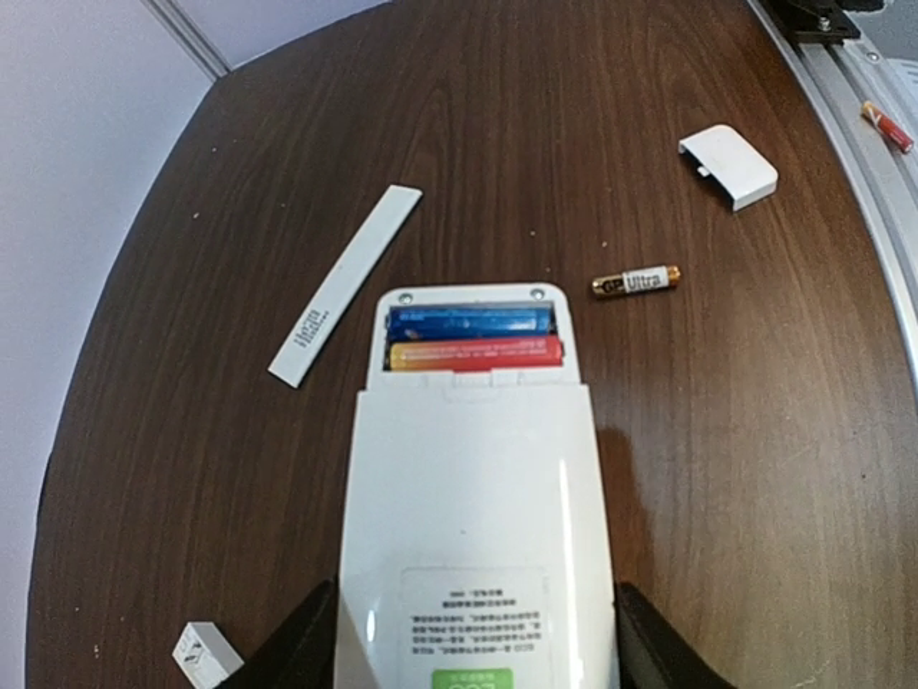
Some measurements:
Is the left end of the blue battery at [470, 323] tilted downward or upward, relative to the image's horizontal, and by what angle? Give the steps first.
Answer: Ends: left [388, 325]; right [552, 321]
Result: 2° down.
